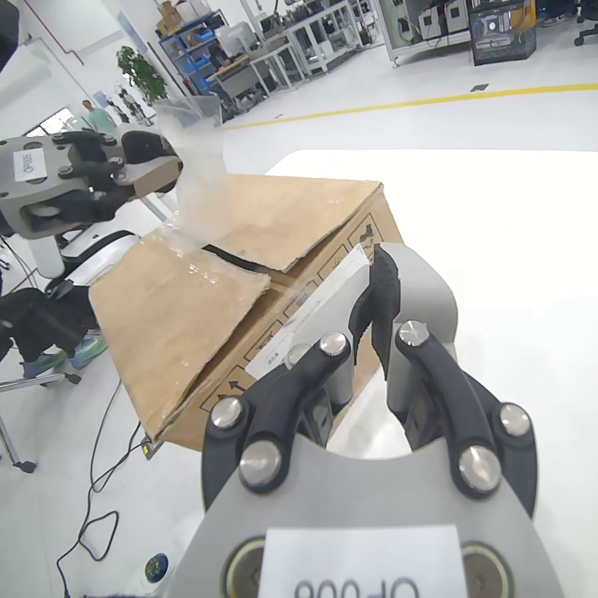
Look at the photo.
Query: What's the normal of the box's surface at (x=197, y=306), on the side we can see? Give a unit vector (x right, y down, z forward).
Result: [-0.51, -0.56, -0.66]
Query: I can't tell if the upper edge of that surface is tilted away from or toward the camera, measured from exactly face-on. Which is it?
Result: away
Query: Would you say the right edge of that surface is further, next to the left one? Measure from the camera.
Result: nope
